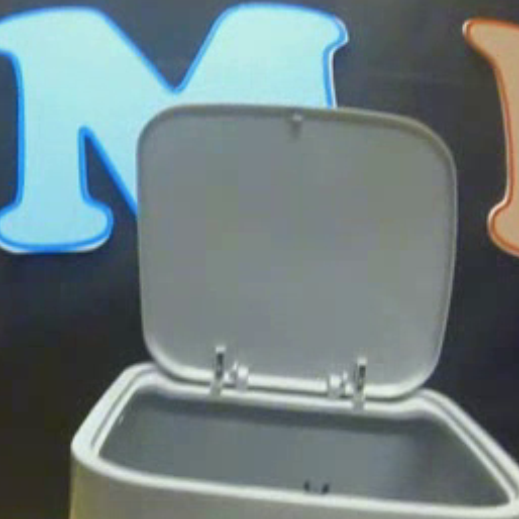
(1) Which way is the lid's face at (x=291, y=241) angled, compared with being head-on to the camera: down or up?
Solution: down
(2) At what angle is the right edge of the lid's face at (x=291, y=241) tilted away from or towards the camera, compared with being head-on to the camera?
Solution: away by 3°
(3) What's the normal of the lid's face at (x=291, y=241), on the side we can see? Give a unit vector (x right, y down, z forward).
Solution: [0.00, 0.18, -0.98]
